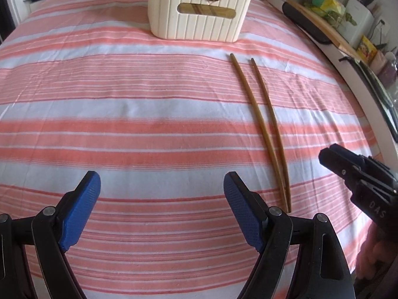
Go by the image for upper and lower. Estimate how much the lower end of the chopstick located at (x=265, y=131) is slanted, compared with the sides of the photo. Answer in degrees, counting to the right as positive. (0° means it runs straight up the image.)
19

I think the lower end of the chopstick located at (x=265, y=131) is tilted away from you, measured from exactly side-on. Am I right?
nope

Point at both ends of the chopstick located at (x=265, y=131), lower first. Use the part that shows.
(x=286, y=213) and (x=230, y=54)

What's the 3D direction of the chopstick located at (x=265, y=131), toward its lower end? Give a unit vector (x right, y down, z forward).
(0.16, 0.91, -0.39)

